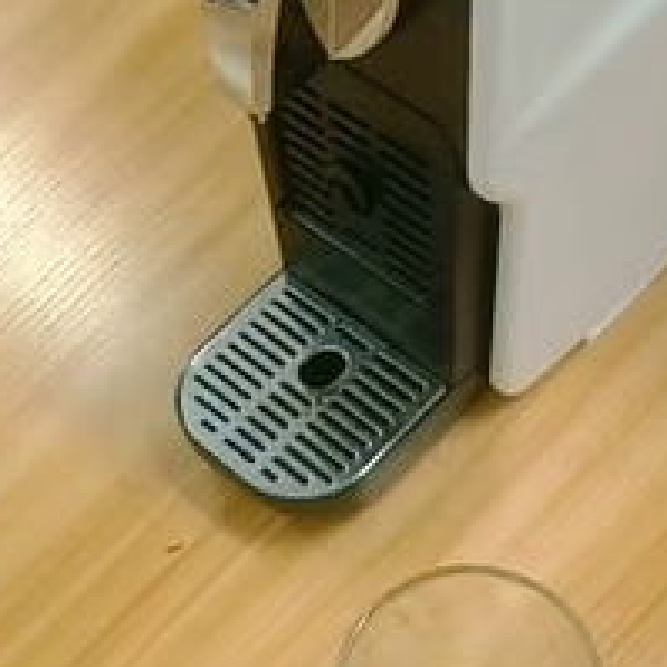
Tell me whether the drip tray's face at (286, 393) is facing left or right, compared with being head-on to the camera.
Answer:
left
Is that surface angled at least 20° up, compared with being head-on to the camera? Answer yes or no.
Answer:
yes
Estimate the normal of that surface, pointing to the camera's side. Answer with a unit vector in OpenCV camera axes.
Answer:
[-0.09, -0.63, -0.77]
